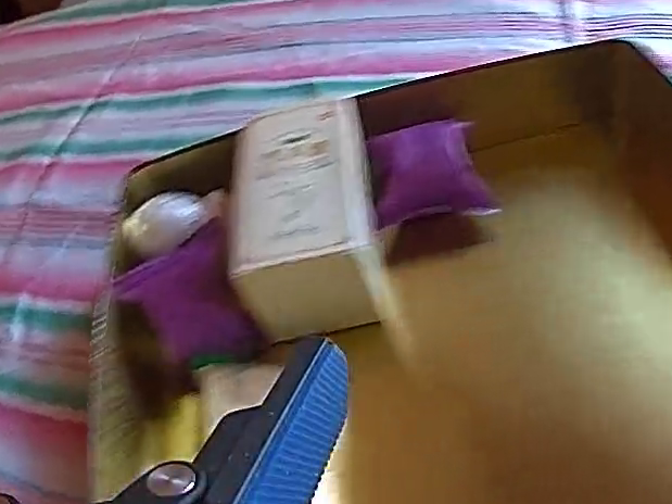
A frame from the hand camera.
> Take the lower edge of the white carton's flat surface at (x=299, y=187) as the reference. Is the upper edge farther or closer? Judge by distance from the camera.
Farther.
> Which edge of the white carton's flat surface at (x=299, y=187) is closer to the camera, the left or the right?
The right edge.
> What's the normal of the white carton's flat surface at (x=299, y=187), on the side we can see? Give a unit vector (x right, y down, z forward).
[-0.23, -0.60, -0.76]
